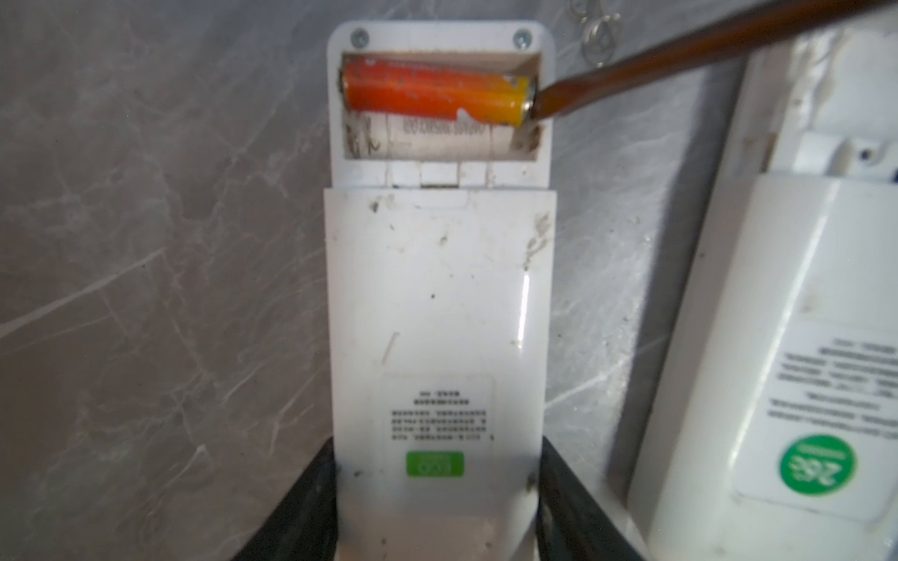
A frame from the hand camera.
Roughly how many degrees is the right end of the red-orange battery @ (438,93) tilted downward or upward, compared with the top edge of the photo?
downward by 8°
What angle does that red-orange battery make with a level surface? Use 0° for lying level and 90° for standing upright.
7°
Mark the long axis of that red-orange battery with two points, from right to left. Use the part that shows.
(532,106) and (340,80)
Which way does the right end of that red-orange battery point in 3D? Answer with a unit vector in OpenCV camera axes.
[0.99, 0.13, 0.03]
